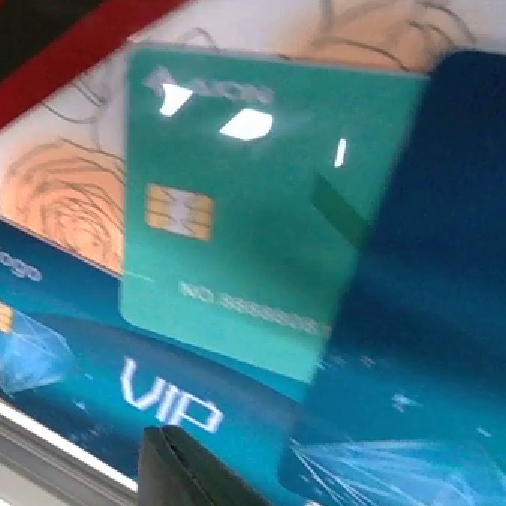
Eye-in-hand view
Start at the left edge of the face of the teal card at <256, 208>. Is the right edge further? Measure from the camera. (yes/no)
No
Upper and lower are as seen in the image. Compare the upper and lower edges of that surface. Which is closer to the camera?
Upper
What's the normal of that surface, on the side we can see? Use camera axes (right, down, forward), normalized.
[-0.27, 0.50, -0.82]
